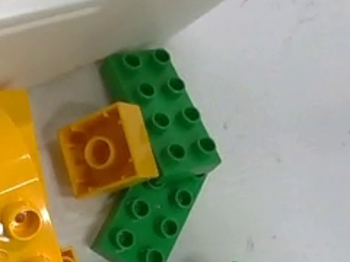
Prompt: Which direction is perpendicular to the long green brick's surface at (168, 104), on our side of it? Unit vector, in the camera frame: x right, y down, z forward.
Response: (0.45, -0.49, -0.74)

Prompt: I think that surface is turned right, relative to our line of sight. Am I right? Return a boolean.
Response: true

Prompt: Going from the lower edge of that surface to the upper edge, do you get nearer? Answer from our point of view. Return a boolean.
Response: false

